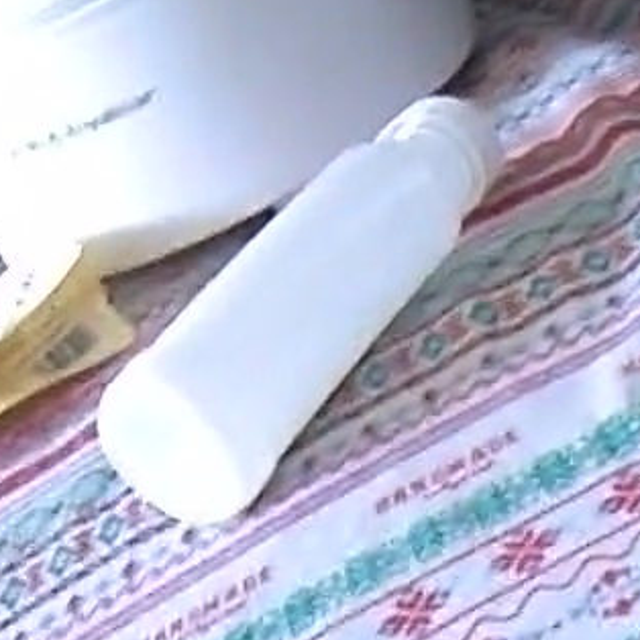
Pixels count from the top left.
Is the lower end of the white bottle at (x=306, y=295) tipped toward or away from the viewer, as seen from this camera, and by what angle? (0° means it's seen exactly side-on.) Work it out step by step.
Ends: lower (x=137, y=493); upper (x=486, y=107)
Axis, upper to lower (right, down, forward): (-0.50, 0.57, -0.65)
Result: 42° toward
